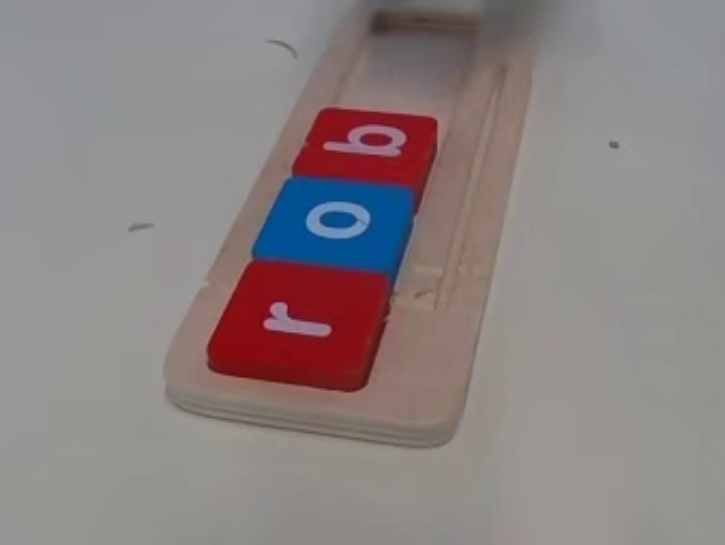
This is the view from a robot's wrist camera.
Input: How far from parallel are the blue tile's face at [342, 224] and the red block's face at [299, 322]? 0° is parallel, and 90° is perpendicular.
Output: 2°
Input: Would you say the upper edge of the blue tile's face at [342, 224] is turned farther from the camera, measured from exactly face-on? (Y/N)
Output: Y
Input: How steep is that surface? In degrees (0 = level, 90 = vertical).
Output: 1°
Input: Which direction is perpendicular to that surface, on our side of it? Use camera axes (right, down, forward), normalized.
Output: (-0.02, -0.76, -0.65)
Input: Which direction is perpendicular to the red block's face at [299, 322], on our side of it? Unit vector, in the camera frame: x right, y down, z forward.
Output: (-0.04, -0.74, -0.67)
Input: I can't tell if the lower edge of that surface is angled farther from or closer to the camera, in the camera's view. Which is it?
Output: Closer
